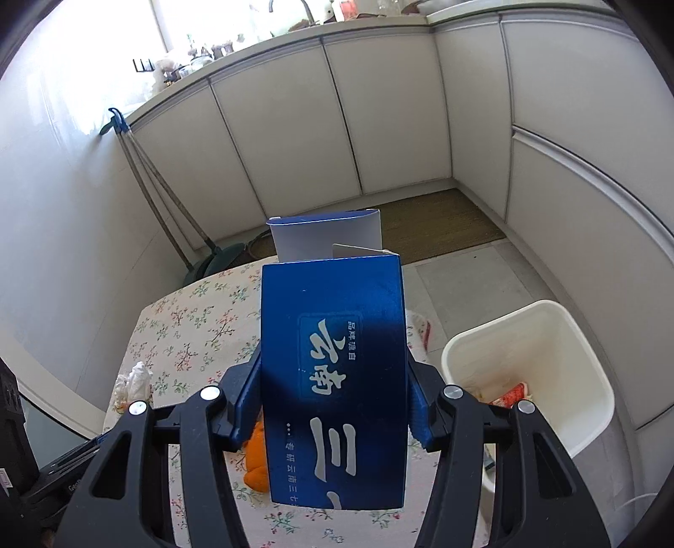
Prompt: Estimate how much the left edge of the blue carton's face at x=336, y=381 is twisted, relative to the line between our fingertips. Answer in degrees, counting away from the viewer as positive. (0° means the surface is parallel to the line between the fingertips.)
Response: 11

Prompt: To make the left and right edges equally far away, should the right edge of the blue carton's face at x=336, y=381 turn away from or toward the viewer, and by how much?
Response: Turn it away from the viewer by 10°

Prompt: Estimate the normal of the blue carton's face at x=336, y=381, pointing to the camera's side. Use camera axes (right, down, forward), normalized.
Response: [-0.17, -0.27, -0.95]

